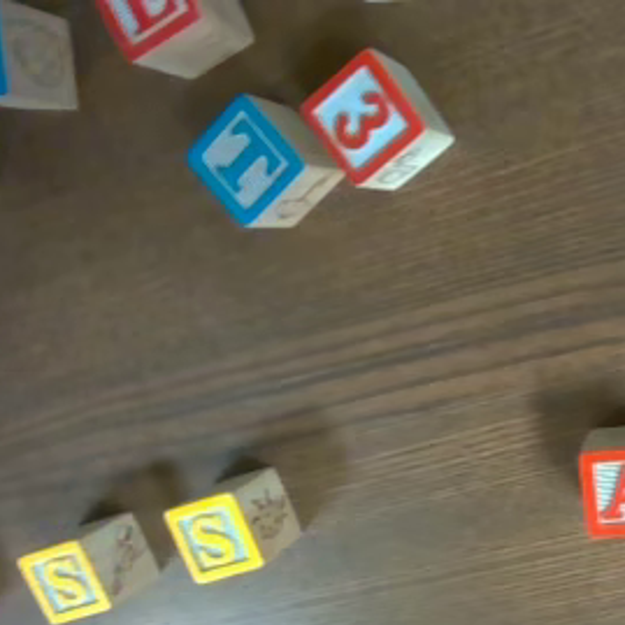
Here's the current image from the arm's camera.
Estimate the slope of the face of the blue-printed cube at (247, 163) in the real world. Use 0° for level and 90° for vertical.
1°.
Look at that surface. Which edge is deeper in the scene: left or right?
The left edge.
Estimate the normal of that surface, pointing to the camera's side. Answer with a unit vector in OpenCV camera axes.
[-0.46, 0.10, -0.88]
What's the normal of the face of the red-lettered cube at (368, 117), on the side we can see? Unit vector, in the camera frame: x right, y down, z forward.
[-0.45, 0.13, -0.89]
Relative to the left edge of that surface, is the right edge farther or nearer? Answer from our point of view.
Nearer.
